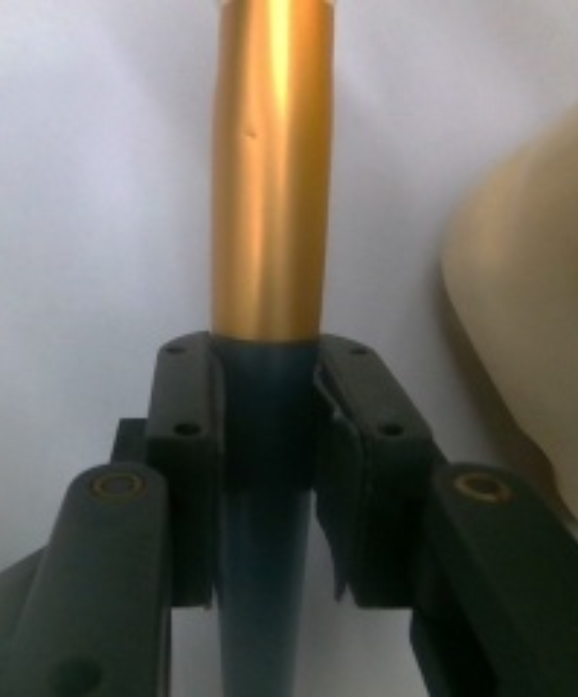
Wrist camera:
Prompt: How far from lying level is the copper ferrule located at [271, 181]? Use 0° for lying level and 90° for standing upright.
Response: 16°

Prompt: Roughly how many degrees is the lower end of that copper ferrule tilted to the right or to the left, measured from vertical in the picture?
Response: 1° to the left

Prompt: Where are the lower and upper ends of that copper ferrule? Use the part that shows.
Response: [267, 341] and [275, 0]

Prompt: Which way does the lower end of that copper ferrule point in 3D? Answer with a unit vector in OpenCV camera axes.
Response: (-0.03, 0.96, 0.28)

